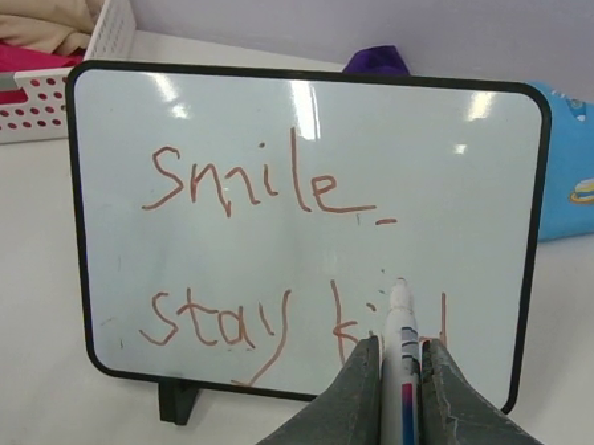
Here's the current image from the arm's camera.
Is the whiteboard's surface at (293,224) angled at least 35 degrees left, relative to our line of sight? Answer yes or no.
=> no
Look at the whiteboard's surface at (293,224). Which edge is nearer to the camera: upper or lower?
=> the upper edge
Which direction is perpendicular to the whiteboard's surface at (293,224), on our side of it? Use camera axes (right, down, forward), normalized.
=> [-0.30, 0.15, -0.94]
